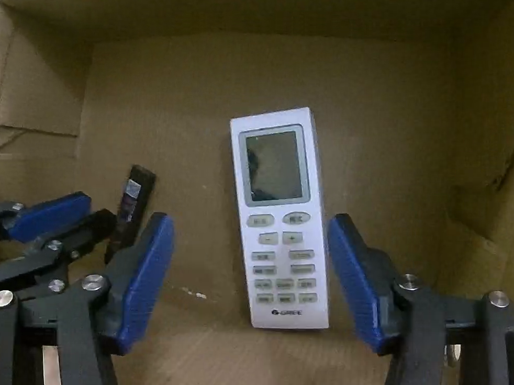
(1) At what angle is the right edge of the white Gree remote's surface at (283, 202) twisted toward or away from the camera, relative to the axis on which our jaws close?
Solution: Toward by 18°
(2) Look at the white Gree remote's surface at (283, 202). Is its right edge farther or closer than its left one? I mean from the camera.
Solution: Closer
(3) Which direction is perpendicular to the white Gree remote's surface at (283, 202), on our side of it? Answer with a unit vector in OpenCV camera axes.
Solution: (-0.29, 0.08, -0.95)
